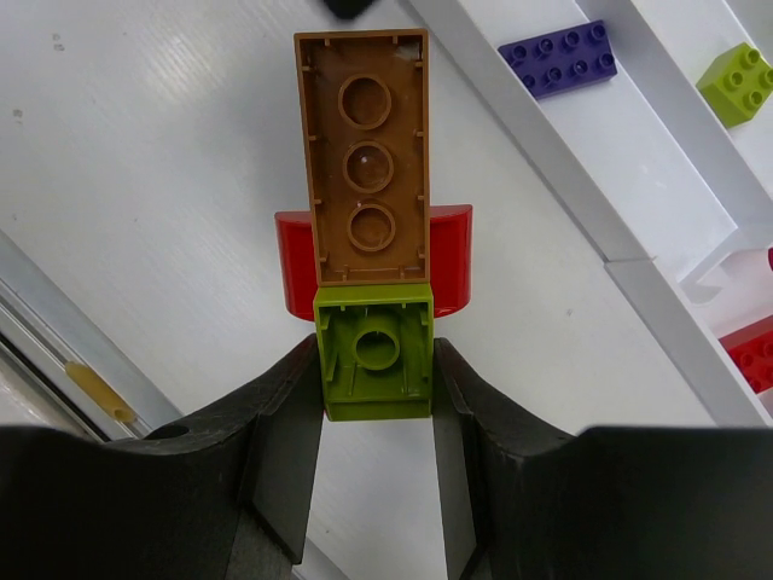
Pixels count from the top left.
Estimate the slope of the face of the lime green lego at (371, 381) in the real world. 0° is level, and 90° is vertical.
17 deg

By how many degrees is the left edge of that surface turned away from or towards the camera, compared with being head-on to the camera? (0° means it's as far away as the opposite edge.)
away from the camera by 3 deg

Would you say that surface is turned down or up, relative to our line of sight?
down

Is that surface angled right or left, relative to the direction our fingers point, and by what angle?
right by 1 deg

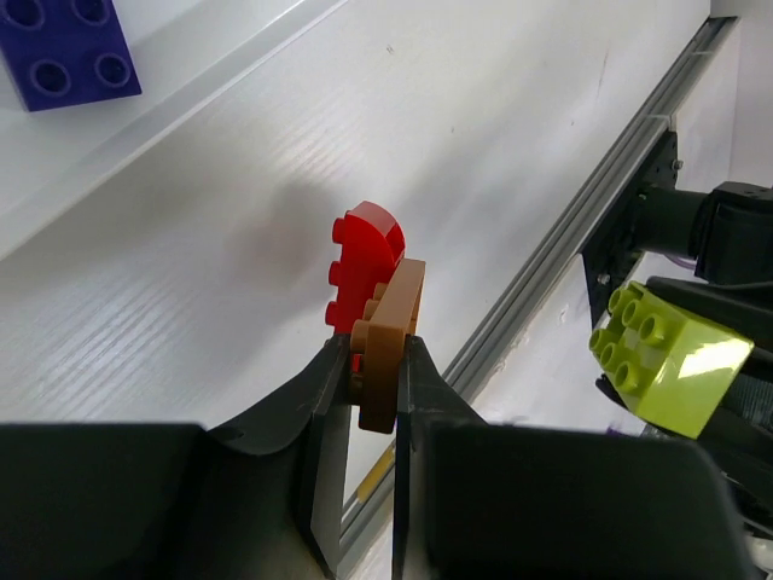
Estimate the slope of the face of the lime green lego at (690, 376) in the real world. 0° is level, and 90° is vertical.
54 deg

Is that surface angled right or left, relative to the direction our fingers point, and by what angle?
left by 12 deg

